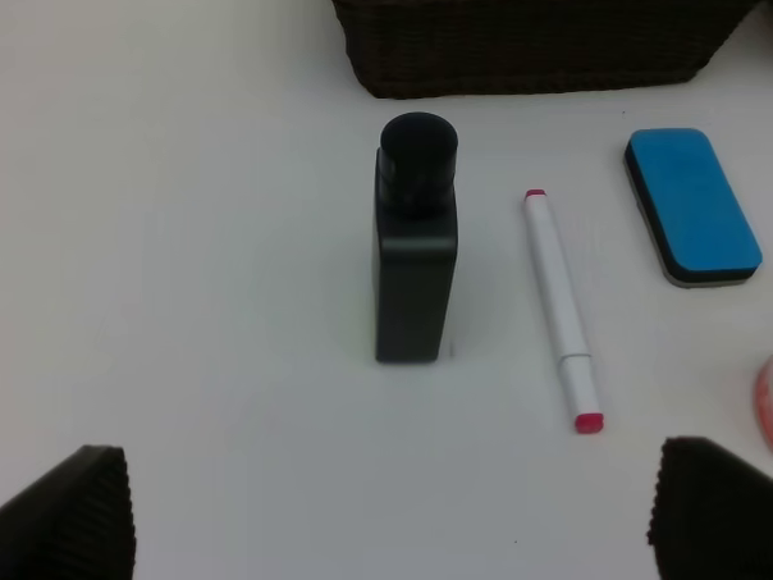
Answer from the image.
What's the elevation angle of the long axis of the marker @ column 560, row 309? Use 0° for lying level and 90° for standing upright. 0 deg
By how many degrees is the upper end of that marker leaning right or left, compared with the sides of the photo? Left by 14 deg
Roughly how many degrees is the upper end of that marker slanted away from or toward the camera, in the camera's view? Away by 32 deg
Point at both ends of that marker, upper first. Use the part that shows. column 531, row 190 and column 591, row 434
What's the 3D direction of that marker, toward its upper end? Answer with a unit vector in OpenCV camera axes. [-0.07, -0.82, 0.57]
